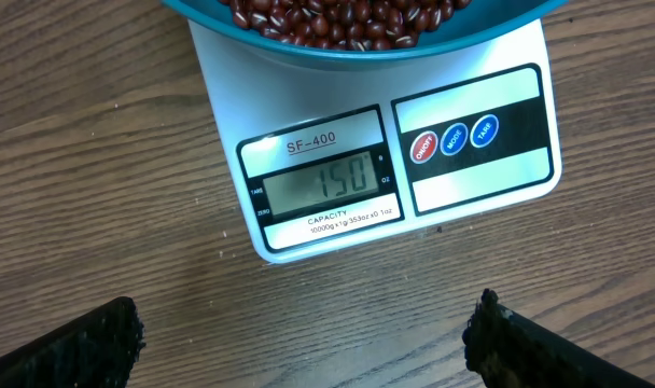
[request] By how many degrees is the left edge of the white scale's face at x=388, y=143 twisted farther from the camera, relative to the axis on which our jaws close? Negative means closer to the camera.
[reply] 0
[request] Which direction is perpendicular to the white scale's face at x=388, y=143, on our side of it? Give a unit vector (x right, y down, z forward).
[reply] (0.05, 0.17, -0.98)
